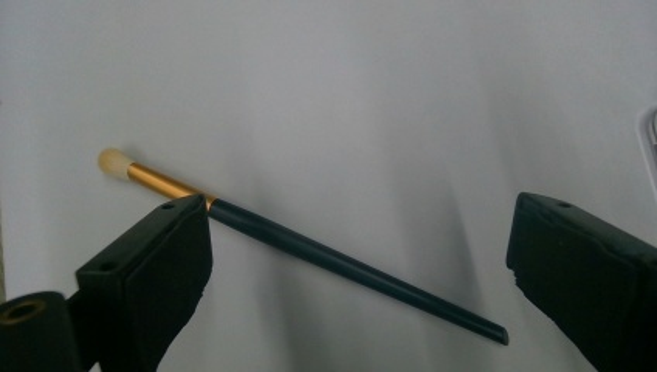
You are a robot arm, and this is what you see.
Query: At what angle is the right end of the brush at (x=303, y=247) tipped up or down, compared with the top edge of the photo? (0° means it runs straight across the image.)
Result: 24 deg down
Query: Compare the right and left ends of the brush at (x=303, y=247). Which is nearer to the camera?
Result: right
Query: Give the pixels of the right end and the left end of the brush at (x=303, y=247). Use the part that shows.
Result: (x=508, y=339) and (x=99, y=155)
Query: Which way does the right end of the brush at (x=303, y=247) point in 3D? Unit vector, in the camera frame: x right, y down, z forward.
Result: x=0.92, y=0.39, z=-0.11
